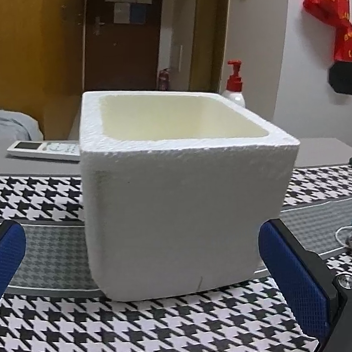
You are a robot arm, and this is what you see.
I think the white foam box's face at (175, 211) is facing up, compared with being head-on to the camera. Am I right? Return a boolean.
false
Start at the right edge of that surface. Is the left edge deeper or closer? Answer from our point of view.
closer
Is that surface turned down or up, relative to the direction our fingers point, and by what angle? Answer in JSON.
{"direction": "down", "degrees": 7}
